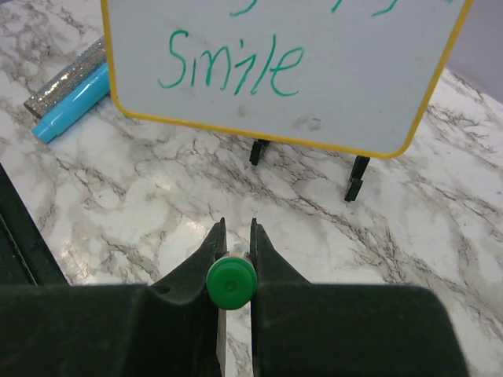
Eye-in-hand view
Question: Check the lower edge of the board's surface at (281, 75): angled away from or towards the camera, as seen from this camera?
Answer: away

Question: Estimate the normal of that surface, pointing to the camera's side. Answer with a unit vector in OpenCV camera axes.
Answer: x=-0.10, y=0.53, z=-0.84

